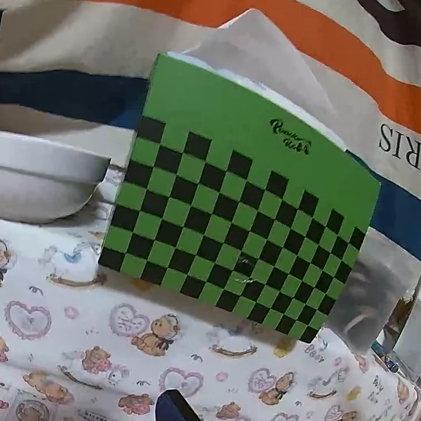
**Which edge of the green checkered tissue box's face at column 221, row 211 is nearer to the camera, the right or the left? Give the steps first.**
Normal (right, down, forward): x=0.25, y=0.19, z=-0.95
Result: left

